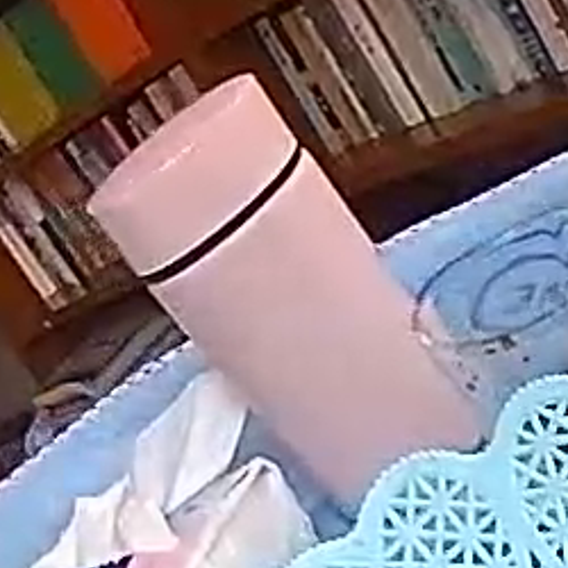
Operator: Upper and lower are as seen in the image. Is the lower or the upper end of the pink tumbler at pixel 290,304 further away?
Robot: the lower end
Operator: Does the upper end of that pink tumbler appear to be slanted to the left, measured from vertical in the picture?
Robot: yes
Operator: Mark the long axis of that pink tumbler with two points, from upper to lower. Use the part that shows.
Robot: 166,122 and 422,486
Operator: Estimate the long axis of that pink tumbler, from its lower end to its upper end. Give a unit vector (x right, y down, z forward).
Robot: [-0.57, -0.76, -0.32]
